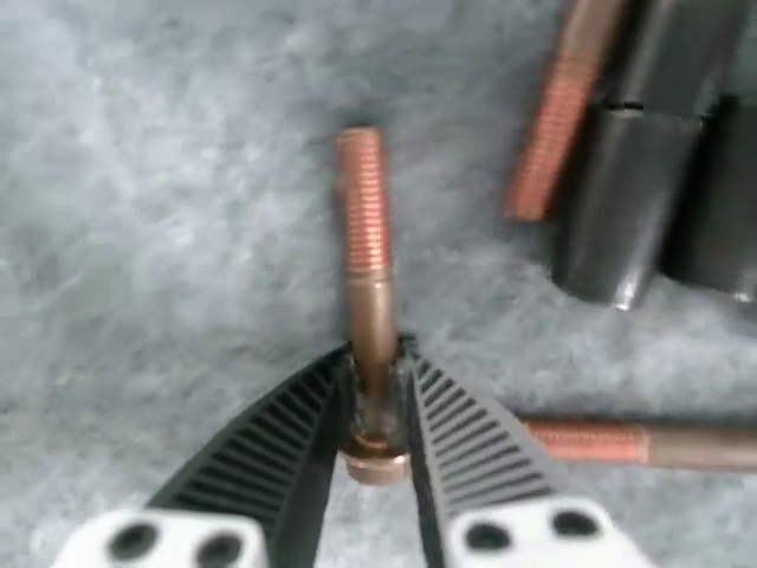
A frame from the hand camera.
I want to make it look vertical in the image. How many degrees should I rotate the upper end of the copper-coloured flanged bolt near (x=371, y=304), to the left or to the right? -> turn it to the right by 3°
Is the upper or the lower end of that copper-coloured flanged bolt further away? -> the lower end
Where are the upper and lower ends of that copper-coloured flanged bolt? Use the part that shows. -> (x=362, y=127) and (x=380, y=484)
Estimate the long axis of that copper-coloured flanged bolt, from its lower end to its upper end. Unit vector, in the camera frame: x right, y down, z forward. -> (-0.05, -0.98, -0.17)
